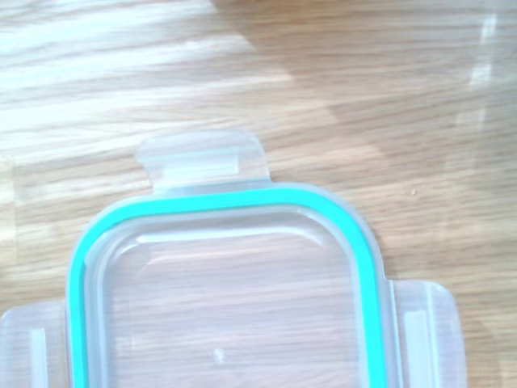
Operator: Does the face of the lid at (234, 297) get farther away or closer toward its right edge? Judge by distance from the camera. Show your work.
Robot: Normal (right, down, forward): [-0.20, -0.05, -0.98]
Result: Closer
